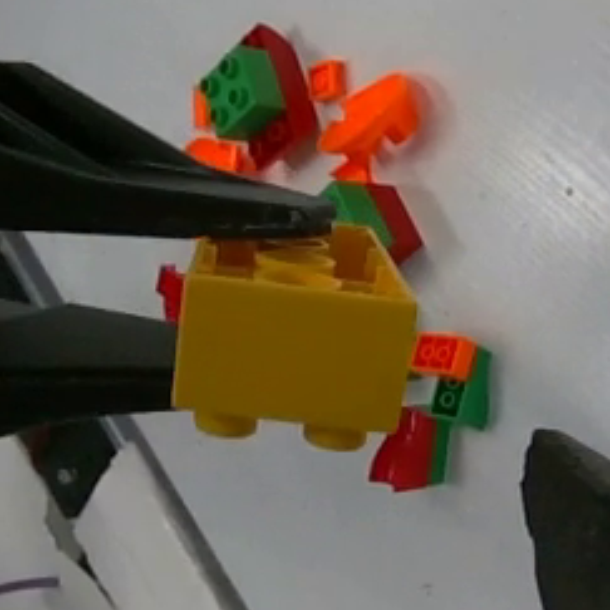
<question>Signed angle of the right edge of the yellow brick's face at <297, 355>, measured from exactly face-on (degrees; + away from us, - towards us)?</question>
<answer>1</answer>
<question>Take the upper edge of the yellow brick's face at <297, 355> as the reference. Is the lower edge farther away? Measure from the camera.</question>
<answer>yes</answer>
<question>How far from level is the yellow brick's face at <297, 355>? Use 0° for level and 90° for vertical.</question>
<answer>50°</answer>
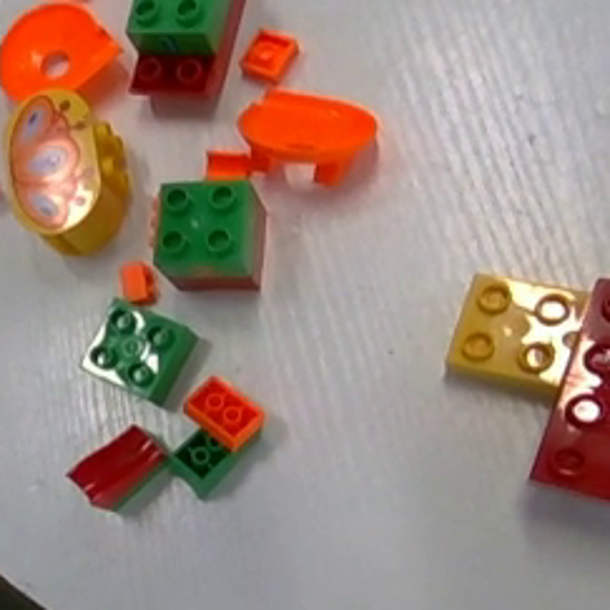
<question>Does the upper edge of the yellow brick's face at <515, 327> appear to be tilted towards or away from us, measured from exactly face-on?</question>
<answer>away</answer>
